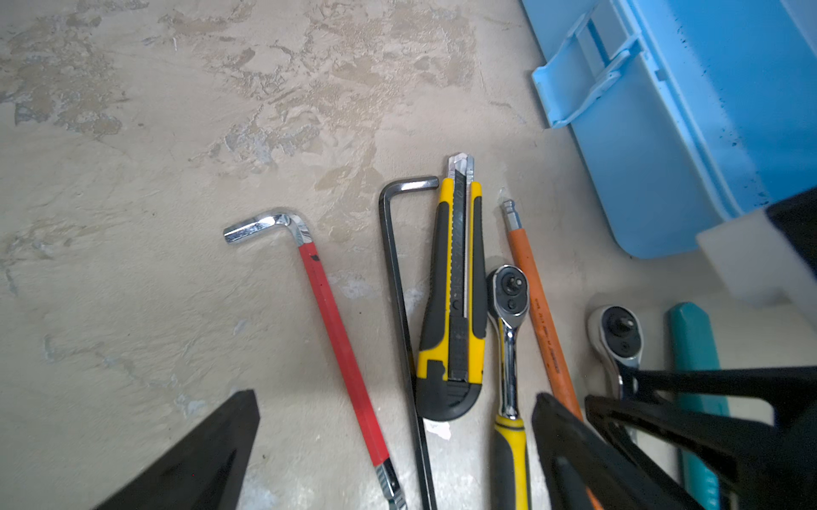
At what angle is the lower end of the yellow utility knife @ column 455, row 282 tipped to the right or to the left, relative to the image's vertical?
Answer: 4° left
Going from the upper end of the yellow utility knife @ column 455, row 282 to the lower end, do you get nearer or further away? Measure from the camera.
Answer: nearer
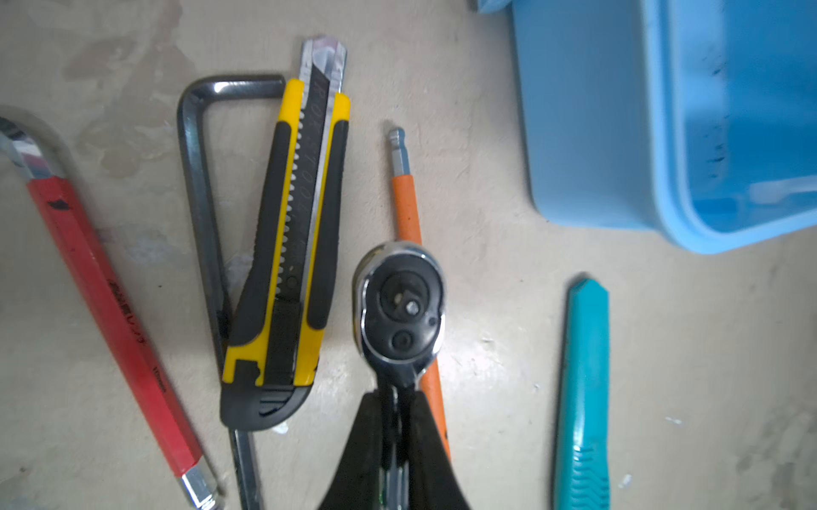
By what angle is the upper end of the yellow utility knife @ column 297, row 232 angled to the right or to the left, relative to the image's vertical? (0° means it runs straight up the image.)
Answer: 10° right
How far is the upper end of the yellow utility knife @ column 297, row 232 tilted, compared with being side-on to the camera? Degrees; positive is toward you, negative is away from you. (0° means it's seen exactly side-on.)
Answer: 0
